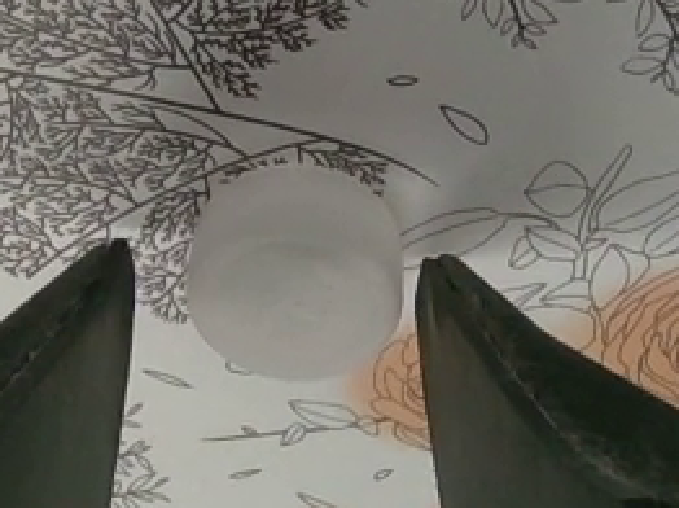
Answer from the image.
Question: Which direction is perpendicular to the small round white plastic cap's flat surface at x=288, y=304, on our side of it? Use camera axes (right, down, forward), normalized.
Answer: [0.02, 0.48, -0.88]

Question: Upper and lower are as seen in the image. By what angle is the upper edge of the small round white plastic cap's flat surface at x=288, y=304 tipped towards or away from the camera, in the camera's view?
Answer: 31 degrees towards.

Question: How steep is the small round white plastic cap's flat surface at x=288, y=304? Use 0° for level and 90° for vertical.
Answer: 10 degrees.

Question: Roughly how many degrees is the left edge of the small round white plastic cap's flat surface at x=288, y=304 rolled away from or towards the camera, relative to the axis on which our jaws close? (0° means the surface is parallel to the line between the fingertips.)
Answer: 1 degree away.

